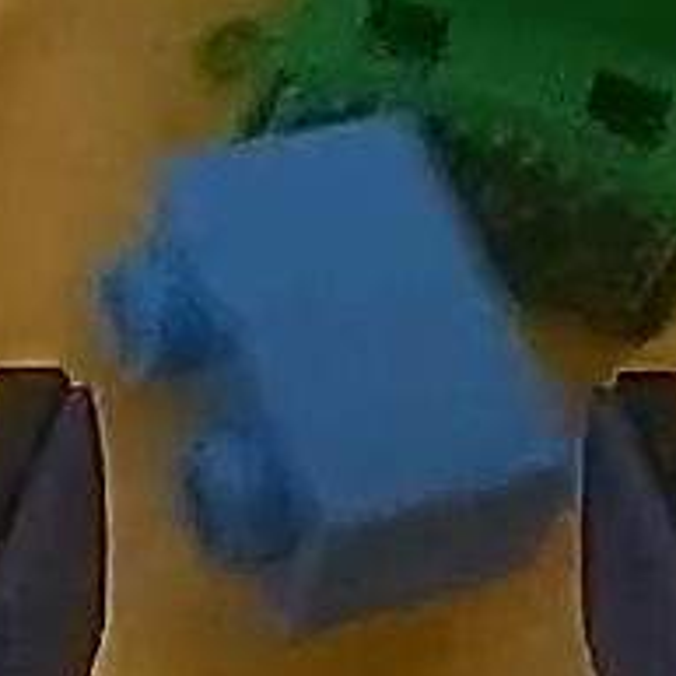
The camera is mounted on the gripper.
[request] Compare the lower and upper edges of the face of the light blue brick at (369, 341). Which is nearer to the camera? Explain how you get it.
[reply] Normal (right, down, forward): (0.15, -0.46, -0.87)
Result: Lower
